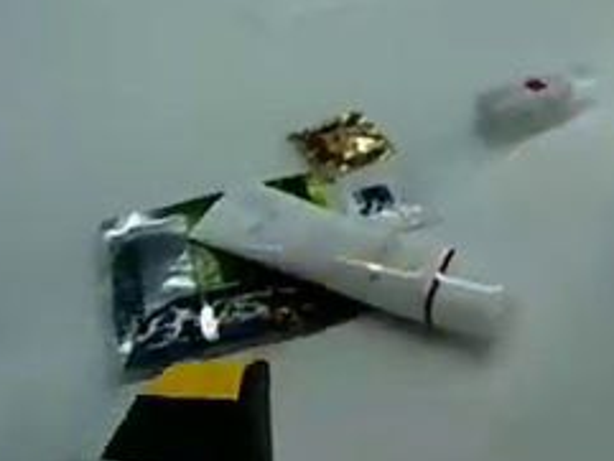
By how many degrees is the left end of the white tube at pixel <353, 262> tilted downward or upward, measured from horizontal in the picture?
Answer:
21° upward
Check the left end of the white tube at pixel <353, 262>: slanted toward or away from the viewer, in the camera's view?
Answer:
Away from the viewer
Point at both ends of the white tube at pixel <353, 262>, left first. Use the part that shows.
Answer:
<203, 196> and <509, 314>
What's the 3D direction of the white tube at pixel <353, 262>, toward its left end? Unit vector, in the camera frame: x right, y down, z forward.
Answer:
[-0.81, -0.30, 0.50]
